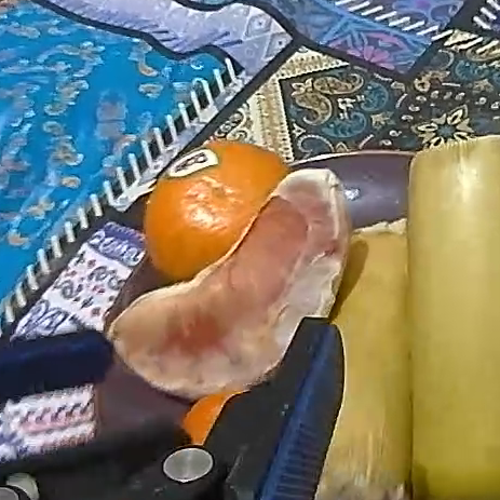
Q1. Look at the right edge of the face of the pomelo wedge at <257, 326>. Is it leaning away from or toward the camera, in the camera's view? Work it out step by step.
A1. Normal (right, down, forward): (-0.39, 0.18, -0.90)
Result: Toward the camera.

